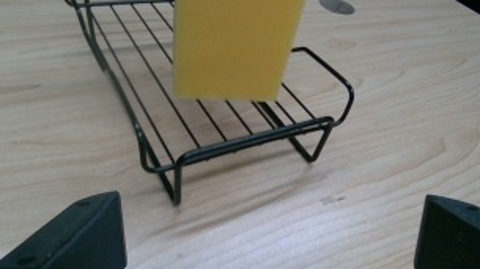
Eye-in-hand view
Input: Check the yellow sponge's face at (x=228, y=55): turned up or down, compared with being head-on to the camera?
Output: down
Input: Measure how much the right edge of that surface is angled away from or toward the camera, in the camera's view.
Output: away by 6°
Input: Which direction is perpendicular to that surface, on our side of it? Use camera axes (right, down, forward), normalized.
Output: (0.12, 0.65, -0.75)
